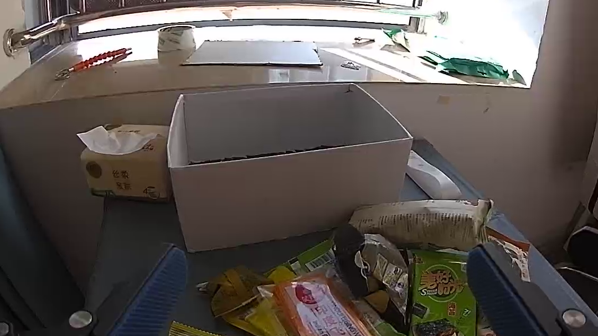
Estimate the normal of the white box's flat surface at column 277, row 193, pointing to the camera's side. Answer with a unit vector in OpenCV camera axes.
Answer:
(0.31, 0.53, -0.79)
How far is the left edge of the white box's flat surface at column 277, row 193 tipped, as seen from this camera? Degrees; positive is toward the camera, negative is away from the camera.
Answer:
19
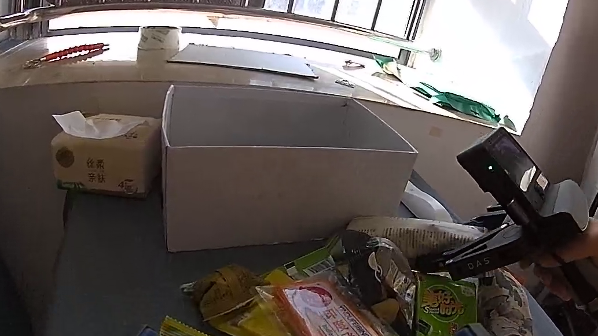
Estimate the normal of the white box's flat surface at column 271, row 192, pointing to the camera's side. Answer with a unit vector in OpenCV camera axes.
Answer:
(0.36, 0.49, -0.79)
